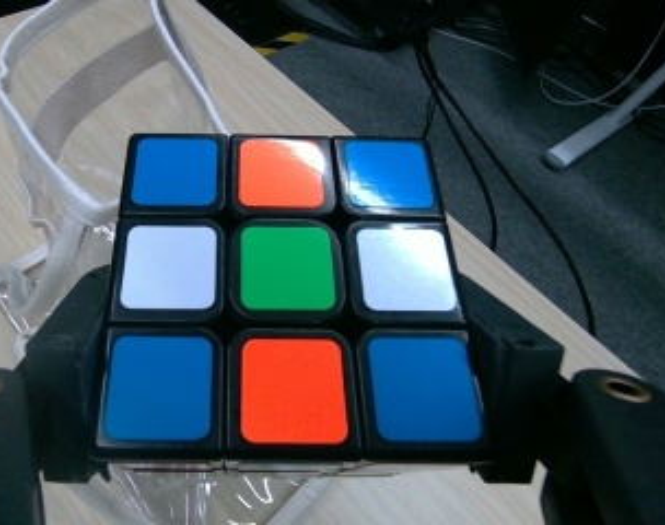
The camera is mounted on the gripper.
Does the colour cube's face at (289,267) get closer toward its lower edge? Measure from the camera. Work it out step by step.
Normal (right, down, forward): [0.20, -0.48, -0.85]
Result: Yep
